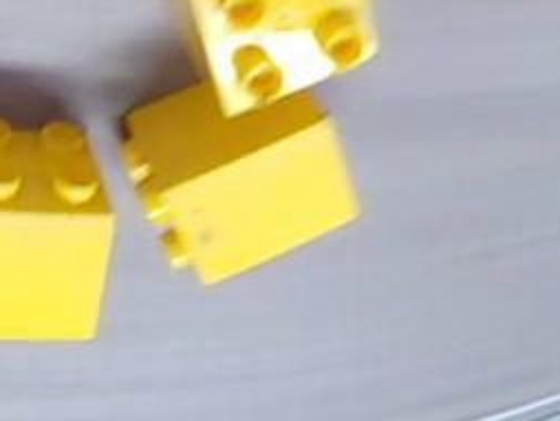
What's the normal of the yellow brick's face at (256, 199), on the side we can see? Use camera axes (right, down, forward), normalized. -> x=0.37, y=0.58, z=-0.72
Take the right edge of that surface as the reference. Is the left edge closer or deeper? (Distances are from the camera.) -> closer
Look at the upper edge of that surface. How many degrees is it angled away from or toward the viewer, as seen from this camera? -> toward by 38 deg
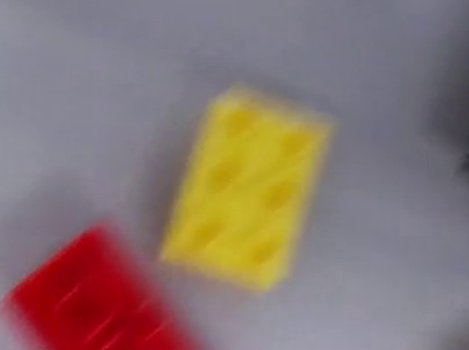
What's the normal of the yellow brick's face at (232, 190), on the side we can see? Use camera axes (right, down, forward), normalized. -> x=0.21, y=-0.24, z=-0.95
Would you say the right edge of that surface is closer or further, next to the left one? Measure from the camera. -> further
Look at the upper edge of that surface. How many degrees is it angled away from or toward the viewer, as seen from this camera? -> away by 13 deg
